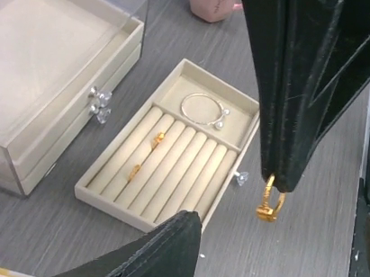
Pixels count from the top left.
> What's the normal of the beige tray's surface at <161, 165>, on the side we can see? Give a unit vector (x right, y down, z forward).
[0.20, -0.53, -0.82]
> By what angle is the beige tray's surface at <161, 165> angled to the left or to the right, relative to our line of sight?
Right by 9°.
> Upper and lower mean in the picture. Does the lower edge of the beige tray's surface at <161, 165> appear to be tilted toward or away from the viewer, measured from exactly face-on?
Toward.
